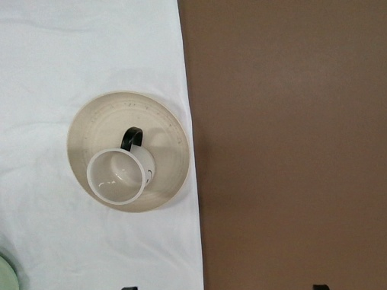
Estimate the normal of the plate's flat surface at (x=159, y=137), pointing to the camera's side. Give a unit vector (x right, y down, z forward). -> [-0.14, 0.12, -0.98]
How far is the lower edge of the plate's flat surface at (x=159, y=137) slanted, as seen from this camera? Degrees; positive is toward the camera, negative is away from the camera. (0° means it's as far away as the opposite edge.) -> -6
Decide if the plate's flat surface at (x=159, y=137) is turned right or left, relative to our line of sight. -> Left.
